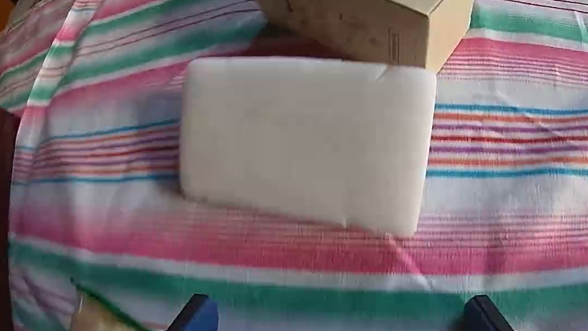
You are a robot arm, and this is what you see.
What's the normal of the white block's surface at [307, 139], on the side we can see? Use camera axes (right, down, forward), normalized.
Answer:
[-0.31, 0.10, -0.94]
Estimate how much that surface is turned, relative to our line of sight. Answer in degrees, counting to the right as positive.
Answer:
-16
